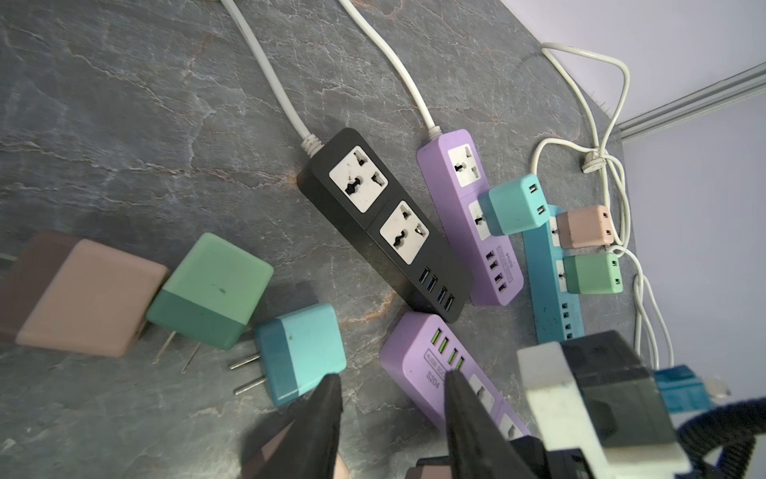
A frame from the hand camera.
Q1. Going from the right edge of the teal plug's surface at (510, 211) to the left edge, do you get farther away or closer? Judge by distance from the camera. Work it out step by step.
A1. Normal (right, down, forward): [-0.76, 0.38, -0.53]
Result: farther away

